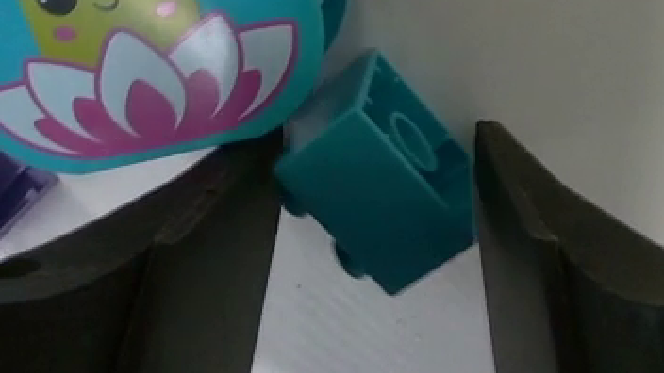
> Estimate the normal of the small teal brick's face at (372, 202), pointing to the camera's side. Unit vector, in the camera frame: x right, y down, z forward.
(-0.11, 0.48, -0.87)
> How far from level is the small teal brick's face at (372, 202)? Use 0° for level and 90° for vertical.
2°.
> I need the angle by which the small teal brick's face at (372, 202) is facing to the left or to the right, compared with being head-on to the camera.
Left by 4°.
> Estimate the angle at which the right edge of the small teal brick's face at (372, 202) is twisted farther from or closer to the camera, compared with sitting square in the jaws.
Closer by 1°.
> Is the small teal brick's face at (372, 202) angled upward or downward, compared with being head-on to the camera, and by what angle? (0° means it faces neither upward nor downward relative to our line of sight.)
Down by 30°.
